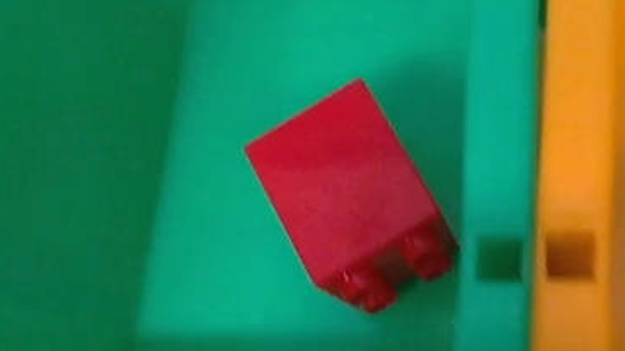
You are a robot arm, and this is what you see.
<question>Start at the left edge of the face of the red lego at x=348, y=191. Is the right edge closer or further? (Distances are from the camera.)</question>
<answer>closer</answer>
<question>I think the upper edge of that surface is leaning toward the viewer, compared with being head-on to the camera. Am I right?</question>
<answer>no</answer>
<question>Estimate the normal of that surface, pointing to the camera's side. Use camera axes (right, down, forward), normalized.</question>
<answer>(-0.34, -0.34, -0.88)</answer>
